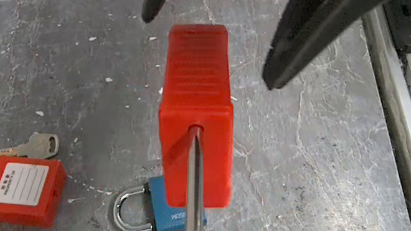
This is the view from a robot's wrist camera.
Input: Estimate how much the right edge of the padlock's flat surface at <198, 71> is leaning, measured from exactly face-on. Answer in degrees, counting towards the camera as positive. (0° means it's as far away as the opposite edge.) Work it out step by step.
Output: Normal (right, down, forward): (0.02, -0.75, -0.66)
Result: -1
